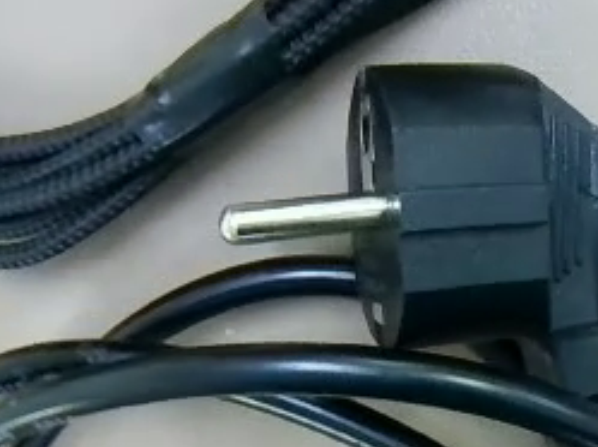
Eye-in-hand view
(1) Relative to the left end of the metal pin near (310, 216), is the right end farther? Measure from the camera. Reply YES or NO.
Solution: NO
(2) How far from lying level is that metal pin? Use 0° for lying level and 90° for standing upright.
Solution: 9°
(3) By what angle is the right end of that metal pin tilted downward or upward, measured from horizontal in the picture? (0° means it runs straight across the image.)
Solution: Up by 5°
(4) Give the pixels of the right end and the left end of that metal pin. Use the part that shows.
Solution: (400, 209) and (221, 226)
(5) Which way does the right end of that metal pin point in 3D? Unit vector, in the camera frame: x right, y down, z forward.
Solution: (0.89, -0.07, -0.46)
